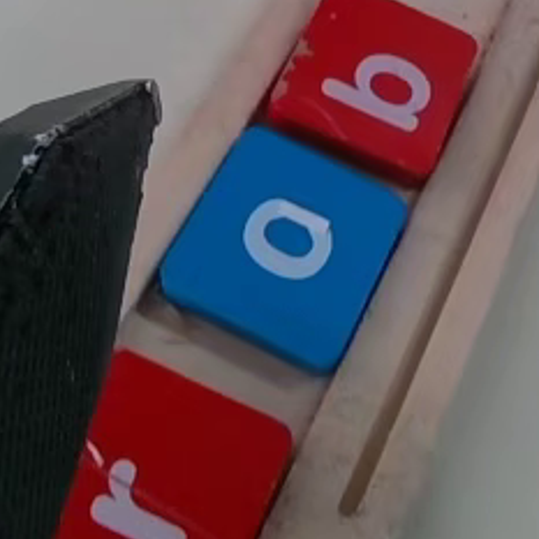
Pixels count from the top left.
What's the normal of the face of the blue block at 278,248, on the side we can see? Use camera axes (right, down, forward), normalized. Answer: [0.08, -0.32, -0.94]
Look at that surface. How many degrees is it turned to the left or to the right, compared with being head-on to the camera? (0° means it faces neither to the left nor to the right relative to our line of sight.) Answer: 6 degrees right.
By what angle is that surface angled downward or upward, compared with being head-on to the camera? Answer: 20 degrees up.
